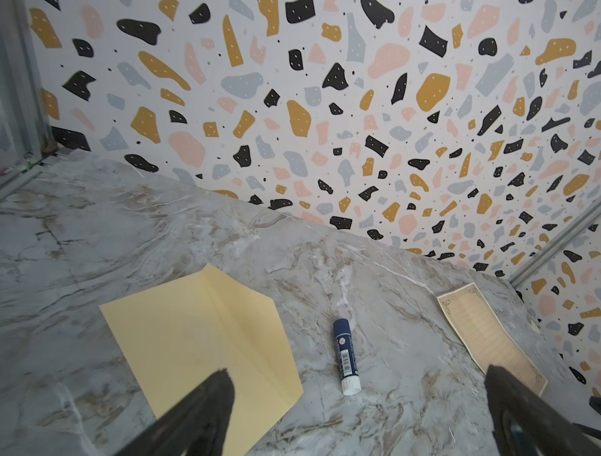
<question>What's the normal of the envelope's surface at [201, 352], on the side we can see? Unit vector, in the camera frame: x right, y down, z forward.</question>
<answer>x=0.31, y=-0.73, z=-0.61</answer>
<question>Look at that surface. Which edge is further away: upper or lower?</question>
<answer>The upper edge</answer>
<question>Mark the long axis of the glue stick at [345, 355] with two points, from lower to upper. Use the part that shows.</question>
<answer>[351, 395] and [340, 318]</answer>
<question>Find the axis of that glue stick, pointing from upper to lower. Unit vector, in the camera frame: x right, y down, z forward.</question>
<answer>x=0.03, y=0.65, z=-0.76</answer>
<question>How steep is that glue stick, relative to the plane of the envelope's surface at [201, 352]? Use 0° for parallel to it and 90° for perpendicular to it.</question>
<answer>0°</answer>
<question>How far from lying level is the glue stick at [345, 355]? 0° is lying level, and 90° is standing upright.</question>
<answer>1°</answer>
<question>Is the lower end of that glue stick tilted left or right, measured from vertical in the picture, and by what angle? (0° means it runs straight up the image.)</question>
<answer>Right by 9°</answer>
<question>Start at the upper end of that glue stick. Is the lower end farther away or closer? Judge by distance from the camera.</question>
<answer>Closer</answer>
